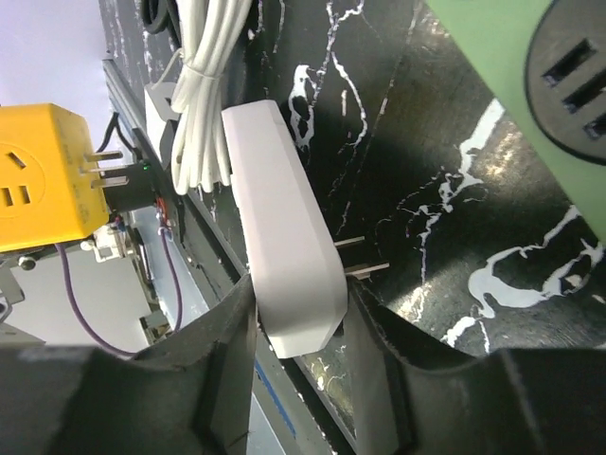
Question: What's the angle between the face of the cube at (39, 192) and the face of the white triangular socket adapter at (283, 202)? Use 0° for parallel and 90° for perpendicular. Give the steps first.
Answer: Normal (right, down, forward): x=0.29, y=0.18, z=-0.94
Other normal: x=-0.03, y=-0.64, z=-0.77
Result: 53°

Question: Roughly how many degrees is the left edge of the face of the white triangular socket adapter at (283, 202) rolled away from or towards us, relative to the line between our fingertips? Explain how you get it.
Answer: Normal (right, down, forward): x=-0.03, y=-0.64, z=-0.77
Line between the fingertips: x=1.00, y=-0.01, z=-0.01
Result: away from us by 1°

